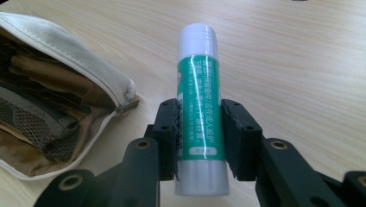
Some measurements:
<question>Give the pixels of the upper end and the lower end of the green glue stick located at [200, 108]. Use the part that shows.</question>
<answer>[195, 23] and [204, 195]</answer>
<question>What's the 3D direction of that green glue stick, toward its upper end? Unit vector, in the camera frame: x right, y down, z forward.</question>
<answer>(-0.01, -0.90, 0.44)</answer>
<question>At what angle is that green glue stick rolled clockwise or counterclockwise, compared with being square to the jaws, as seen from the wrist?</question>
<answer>counterclockwise by 1 degree</answer>
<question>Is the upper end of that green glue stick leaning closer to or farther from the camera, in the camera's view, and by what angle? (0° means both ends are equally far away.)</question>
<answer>farther from the camera by 29 degrees</answer>
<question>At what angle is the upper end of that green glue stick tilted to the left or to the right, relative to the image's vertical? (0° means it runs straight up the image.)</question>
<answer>to the left by 3 degrees</answer>
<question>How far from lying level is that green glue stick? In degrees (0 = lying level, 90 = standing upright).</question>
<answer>8 degrees</answer>
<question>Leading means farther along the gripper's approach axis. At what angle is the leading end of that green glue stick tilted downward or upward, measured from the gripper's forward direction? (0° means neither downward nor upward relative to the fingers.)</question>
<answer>upward by 47 degrees</answer>
